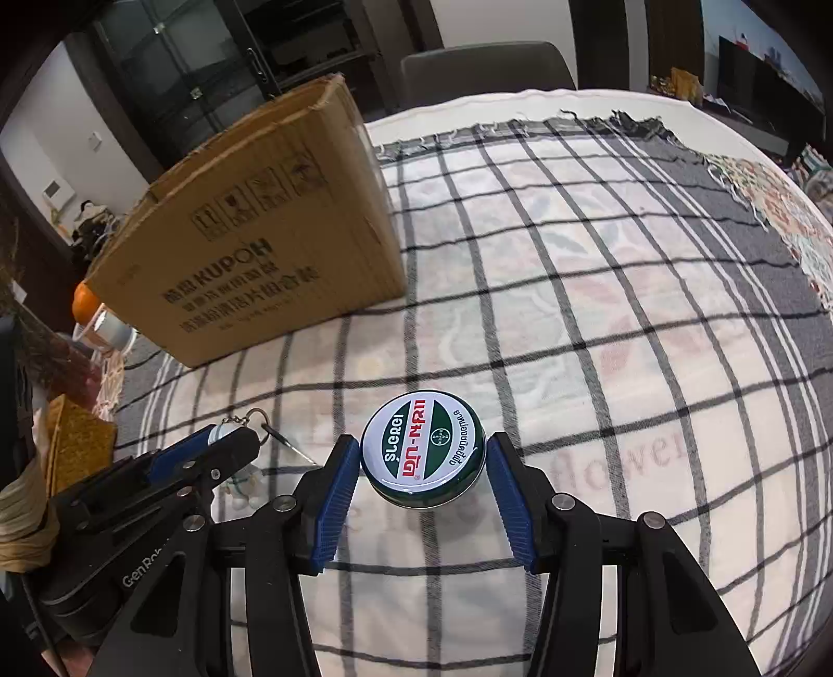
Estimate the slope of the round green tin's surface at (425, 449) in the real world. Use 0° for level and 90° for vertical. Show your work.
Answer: Normal (right, down, forward): x=-0.18, y=-0.76, z=-0.62
Up: x=-0.26, y=-0.53, z=-0.81
Result: 18 degrees
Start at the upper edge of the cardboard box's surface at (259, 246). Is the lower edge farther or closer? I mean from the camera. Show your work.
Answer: Normal (right, down, forward): x=0.14, y=0.83, z=-0.54
Result: farther
